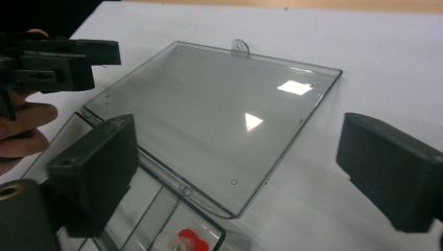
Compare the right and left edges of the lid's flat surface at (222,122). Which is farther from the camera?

The left edge

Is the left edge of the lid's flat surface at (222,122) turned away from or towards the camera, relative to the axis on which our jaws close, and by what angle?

Away from the camera by 25°

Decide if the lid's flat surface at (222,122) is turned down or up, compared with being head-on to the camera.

Up

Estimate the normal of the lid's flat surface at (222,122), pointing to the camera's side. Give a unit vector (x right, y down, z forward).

(-0.41, -0.45, -0.79)

